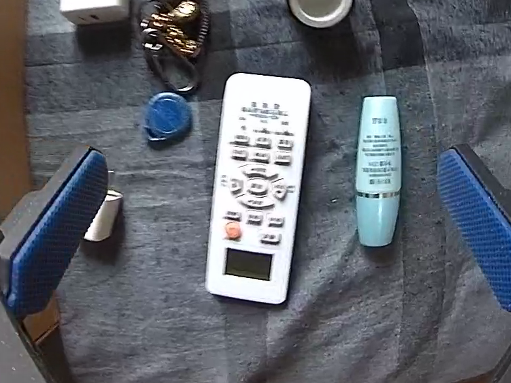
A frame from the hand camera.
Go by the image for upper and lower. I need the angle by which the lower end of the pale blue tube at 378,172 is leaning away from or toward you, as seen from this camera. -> away from me by 6°
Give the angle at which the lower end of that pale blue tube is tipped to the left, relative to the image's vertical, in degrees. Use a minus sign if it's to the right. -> 2
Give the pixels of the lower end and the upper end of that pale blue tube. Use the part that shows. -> 375,248 and 379,96
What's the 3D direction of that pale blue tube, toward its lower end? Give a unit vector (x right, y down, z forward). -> (-0.03, 0.99, 0.16)
